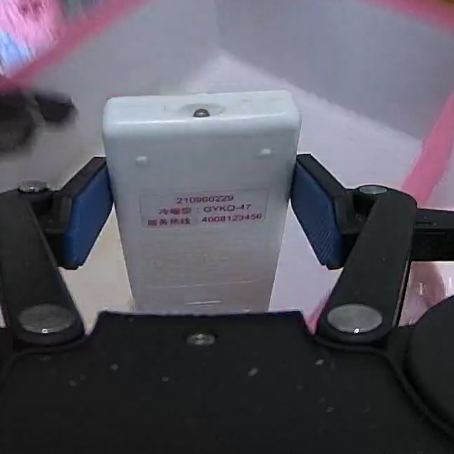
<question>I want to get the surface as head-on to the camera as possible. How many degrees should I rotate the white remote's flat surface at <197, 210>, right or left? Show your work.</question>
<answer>Normal (right, down, forward): (0.09, 0.67, -0.73)
Result: Turn it 3 deg left.</answer>
